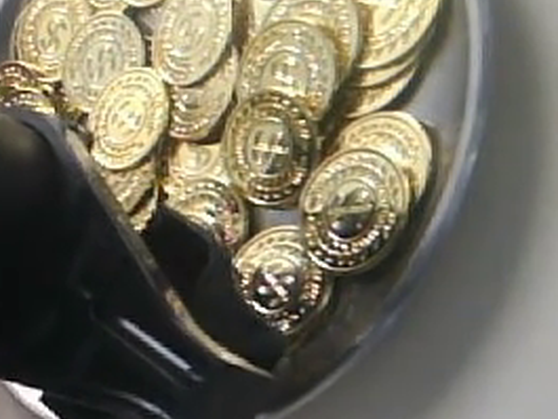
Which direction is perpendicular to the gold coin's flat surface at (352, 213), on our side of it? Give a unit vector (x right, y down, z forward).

(-0.63, -0.17, -0.76)

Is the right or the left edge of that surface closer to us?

right

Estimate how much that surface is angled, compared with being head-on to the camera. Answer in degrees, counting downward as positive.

-12

